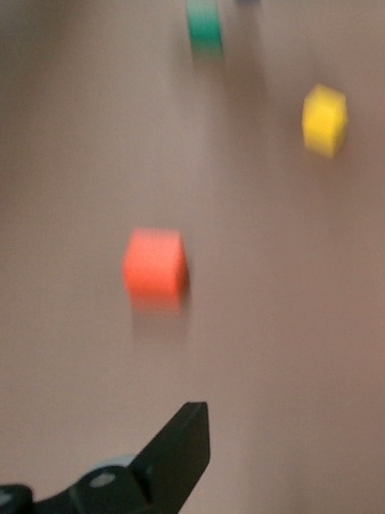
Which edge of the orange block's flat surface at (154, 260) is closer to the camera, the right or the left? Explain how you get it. Normal (right, down, forward): [-0.08, -0.61, -0.79]
Result: the right edge
